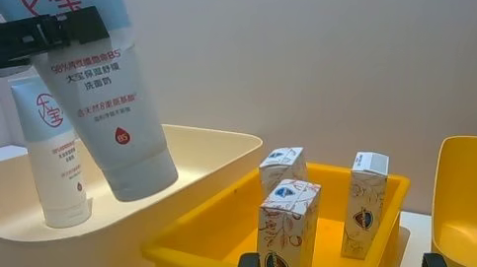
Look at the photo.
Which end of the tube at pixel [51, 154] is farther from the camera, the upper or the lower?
Lower.
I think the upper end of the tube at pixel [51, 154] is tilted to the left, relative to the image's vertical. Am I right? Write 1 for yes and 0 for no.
1
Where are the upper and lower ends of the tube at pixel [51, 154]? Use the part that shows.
[28, 77] and [72, 225]
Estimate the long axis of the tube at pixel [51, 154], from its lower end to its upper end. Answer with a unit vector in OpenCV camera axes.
x=-0.07, y=-0.96, z=-0.27
